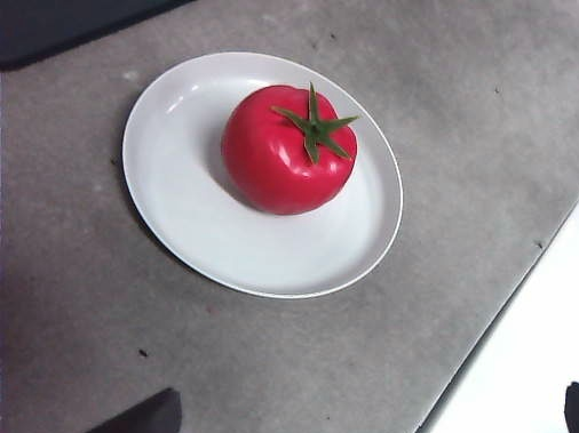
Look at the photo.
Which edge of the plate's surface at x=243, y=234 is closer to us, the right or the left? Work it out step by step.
Normal (right, down, forward): (0.27, -0.44, -0.85)
Result: the left edge
